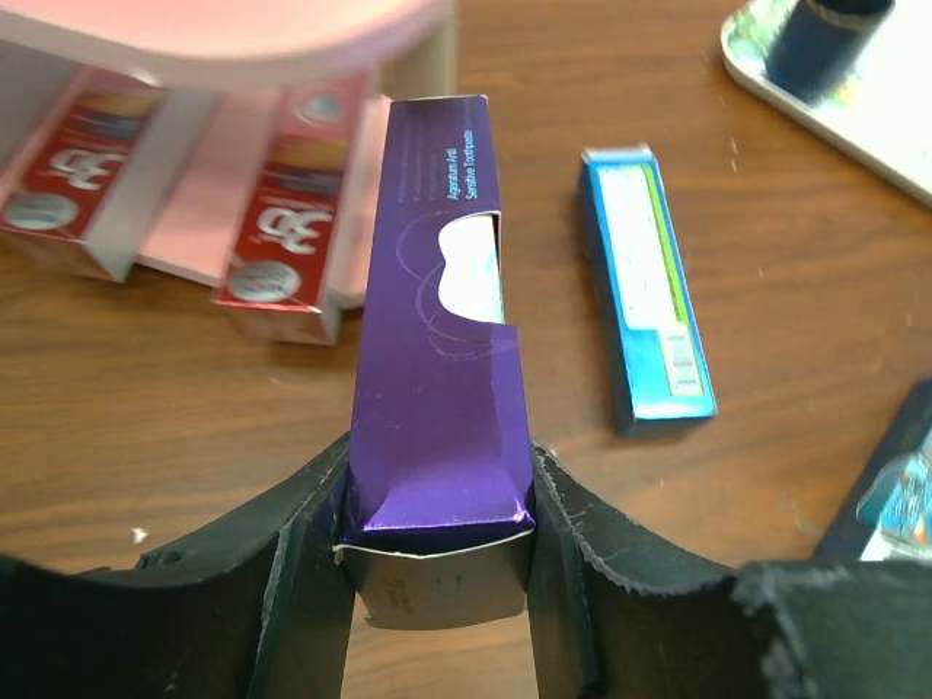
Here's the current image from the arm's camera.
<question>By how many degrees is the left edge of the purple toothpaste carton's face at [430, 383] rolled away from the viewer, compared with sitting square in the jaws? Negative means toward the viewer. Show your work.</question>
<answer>Normal (right, down, forward): [-0.01, -0.65, -0.76]
Line between the fingertips: [1.00, 0.00, 0.00]
Result: 1</answer>
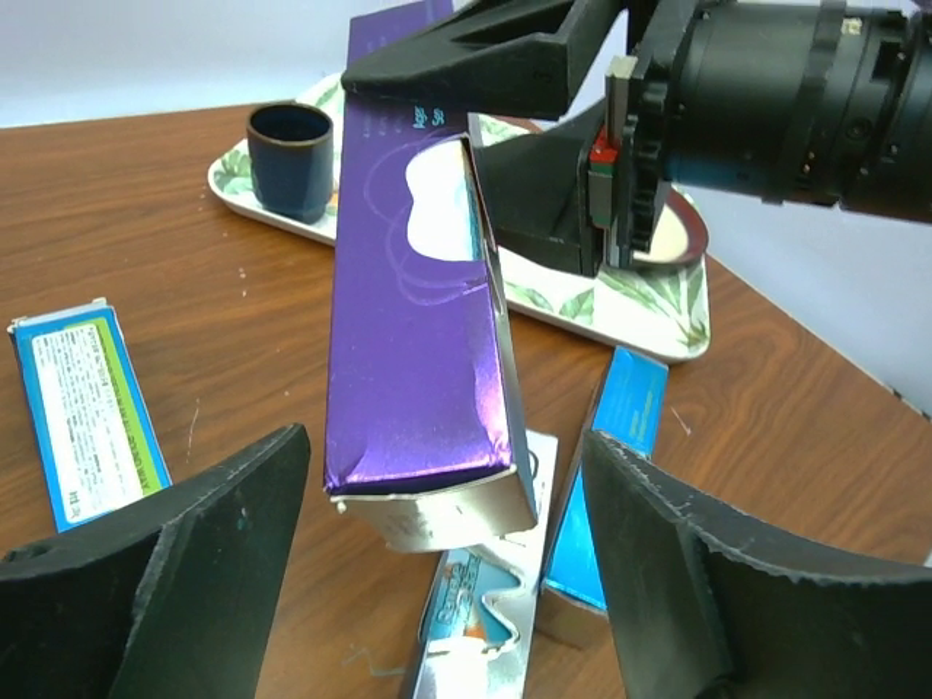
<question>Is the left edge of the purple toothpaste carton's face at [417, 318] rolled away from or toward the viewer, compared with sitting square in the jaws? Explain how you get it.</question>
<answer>Normal (right, down, forward): [-0.19, -0.52, -0.83]
Line between the fingertips: [1.00, 0.00, 0.00]
Result: away from the viewer</answer>
